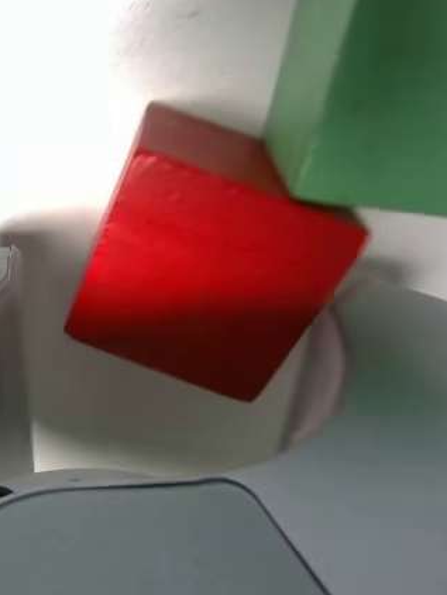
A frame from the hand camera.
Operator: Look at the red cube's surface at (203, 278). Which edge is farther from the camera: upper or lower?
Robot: lower
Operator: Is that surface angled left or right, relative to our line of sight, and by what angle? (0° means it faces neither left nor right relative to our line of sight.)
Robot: 1° right
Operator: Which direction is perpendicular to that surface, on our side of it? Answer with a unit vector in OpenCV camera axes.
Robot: x=0.03, y=0.49, z=-0.87
